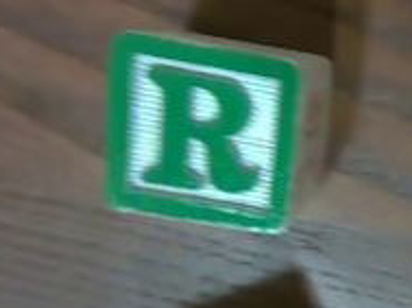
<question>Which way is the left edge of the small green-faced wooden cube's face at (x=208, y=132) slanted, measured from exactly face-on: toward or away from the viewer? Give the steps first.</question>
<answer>Normal (right, down, forward): [-0.31, 0.14, -0.94]
Result: away</answer>
